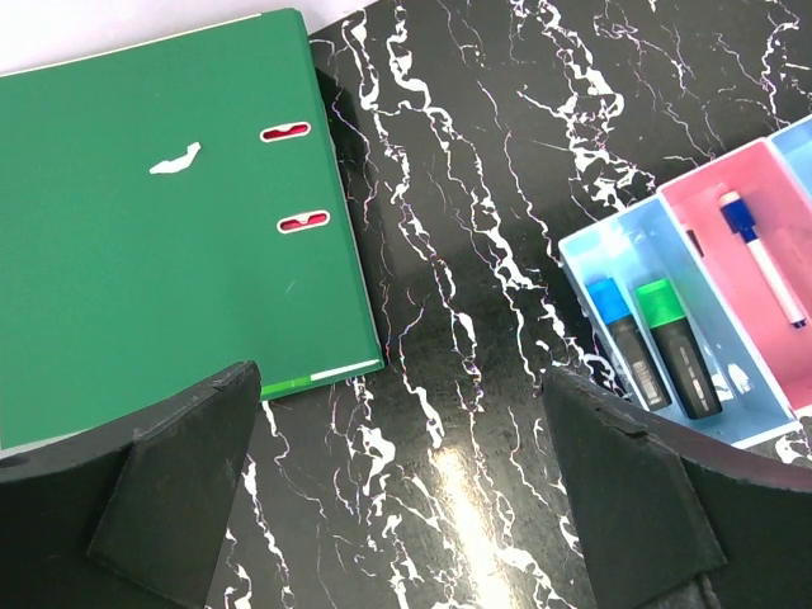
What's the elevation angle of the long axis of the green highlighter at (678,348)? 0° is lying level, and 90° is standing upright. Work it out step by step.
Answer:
Ends: upper (650,283); lower (707,416)
Axis, lower to upper (right, down, forward): x=-0.36, y=-0.93, z=0.11
Up: x=-0.24, y=-0.15, z=-0.96
Result: 7°
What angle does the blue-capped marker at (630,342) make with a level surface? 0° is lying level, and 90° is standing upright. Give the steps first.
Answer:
Ends: upper (600,280); lower (662,407)
Axis, lower to upper (right, down, forward): x=-0.41, y=-0.90, z=0.10
Up: x=-0.24, y=-0.15, z=-0.96
Result: 8°
